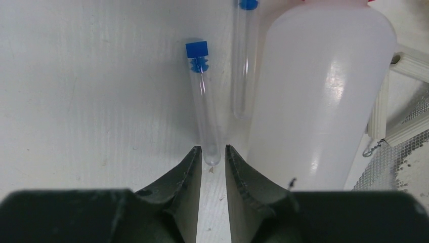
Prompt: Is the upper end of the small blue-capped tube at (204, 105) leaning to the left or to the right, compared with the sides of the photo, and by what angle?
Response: 9° to the left

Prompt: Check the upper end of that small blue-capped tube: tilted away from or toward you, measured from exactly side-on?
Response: toward me

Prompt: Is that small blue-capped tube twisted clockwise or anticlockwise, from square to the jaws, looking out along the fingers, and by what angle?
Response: 8° anticlockwise

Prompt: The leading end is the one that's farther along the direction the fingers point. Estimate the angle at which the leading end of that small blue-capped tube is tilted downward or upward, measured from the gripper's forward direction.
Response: 65° upward

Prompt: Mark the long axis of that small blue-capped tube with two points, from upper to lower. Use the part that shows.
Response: (194, 42) and (214, 165)

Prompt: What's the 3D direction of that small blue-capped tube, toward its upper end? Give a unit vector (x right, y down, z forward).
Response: (-0.14, -0.90, -0.41)

